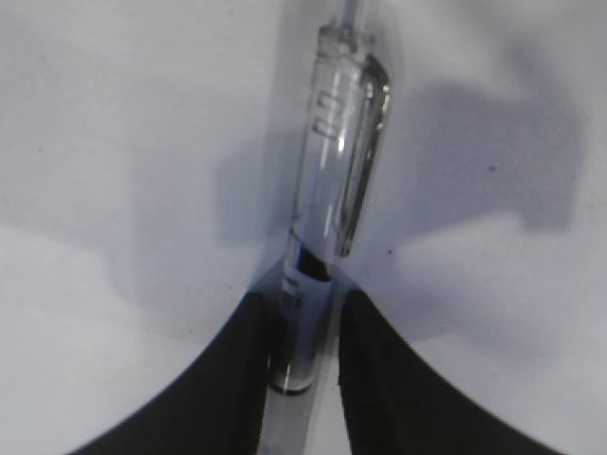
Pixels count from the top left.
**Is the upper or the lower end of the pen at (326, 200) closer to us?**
Upper

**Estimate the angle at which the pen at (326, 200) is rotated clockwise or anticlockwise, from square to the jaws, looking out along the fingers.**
Clockwise by 9 deg

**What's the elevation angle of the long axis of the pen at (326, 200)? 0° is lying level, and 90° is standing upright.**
2 deg

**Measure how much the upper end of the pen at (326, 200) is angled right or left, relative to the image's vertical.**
Right by 12 deg

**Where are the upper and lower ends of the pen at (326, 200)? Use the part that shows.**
(367, 1) and (287, 394)

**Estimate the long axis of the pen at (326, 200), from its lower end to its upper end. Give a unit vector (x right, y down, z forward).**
[0.17, -0.89, -0.42]

